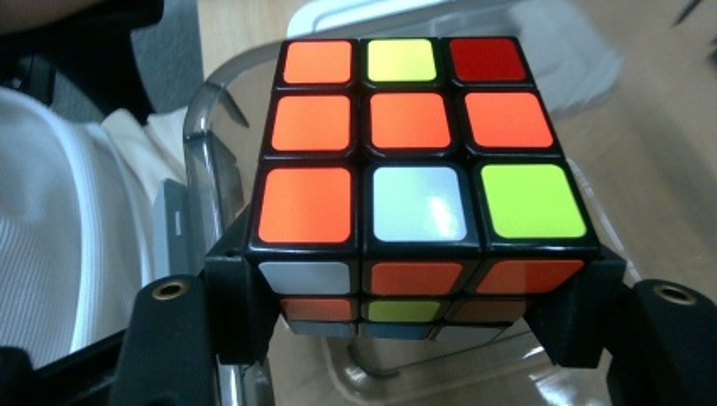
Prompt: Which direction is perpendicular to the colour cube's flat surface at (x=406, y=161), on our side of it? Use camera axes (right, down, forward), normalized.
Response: (-0.01, -0.49, -0.87)

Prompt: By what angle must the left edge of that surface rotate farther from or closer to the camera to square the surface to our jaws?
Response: turn it 1° closer to the camera

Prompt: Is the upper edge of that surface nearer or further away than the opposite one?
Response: further away

